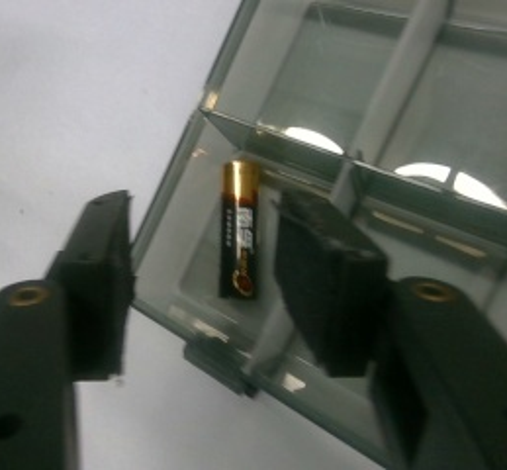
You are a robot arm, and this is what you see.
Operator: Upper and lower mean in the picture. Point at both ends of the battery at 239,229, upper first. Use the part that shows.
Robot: 241,161 and 236,297
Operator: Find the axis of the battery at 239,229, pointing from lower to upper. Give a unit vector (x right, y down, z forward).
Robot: x=0.03, y=-1.00, z=0.03
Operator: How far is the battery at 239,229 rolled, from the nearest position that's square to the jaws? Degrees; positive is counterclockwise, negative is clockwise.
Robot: -2
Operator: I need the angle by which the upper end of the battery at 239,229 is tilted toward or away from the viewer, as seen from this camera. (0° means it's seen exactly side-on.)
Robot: 3 degrees away.
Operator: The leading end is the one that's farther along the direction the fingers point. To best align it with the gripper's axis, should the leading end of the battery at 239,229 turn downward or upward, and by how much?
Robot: Turn it 71 degrees down.
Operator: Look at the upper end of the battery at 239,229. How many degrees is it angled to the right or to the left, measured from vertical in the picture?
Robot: 2 degrees right.
